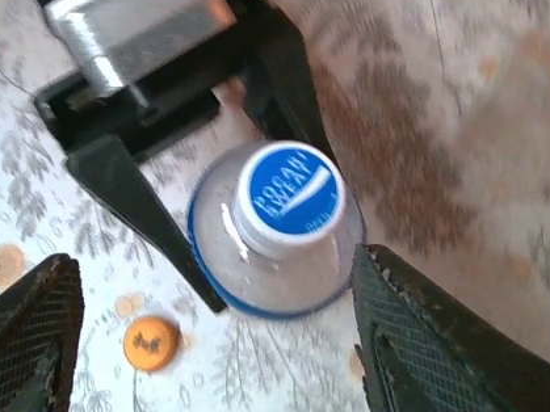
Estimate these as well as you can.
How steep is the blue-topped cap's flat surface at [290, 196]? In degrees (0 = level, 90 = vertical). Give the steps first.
Normal (right, down, forward): (0.11, -0.20, -0.97)
Up: (0.00, -0.31, -0.95)
Result: 9°
